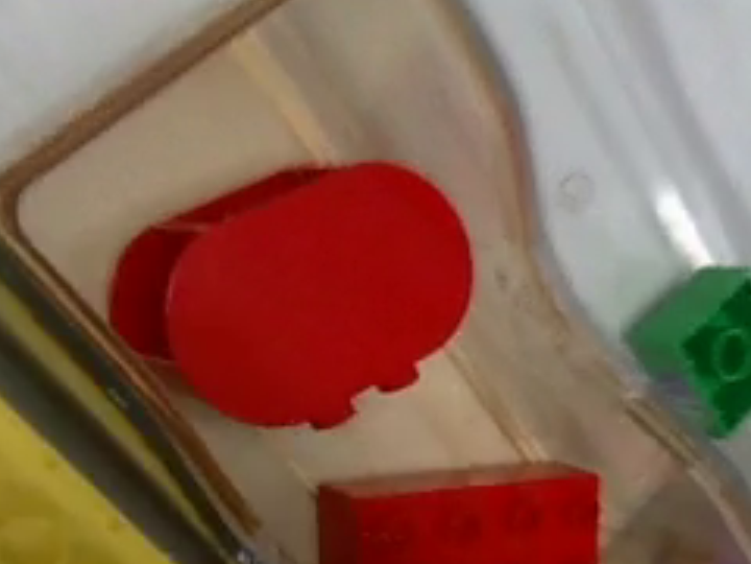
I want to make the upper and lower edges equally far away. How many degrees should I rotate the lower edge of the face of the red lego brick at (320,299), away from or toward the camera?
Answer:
0 degrees.
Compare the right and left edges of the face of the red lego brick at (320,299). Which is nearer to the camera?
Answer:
The left edge.
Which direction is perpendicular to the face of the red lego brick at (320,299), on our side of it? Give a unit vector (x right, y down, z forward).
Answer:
[0.44, -0.01, -0.90]
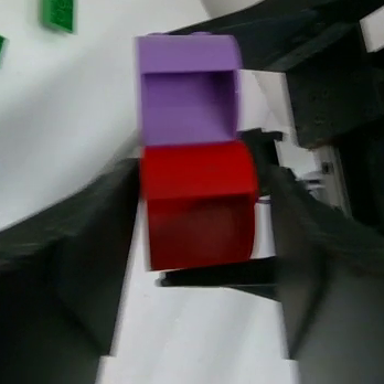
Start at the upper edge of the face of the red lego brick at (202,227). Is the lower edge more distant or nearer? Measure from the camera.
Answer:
More distant.
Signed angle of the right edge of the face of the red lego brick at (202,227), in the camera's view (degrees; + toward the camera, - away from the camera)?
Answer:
-8
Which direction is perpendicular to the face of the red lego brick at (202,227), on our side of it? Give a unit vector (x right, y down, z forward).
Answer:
[0.09, 0.53, -0.84]
